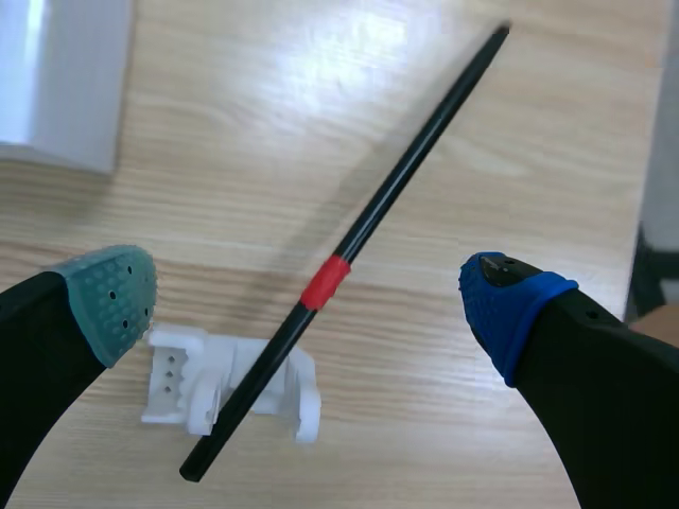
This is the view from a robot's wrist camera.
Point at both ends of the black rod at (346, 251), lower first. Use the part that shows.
(186, 479) and (507, 22)
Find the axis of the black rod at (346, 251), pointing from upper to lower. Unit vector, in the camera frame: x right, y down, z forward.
(-0.57, 0.80, -0.18)
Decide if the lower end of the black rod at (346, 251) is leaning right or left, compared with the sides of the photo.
Left
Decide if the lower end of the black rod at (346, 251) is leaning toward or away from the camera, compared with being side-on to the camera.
Toward
